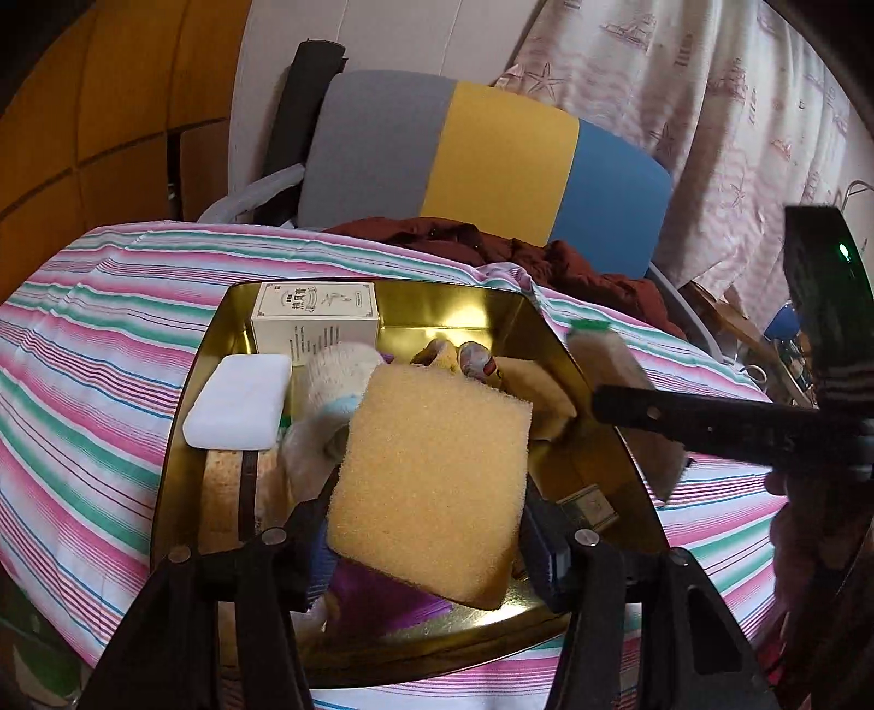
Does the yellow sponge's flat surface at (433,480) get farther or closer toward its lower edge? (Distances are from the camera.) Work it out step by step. Normal (right, down, forward): [0.07, -0.63, -0.78]
Result: closer
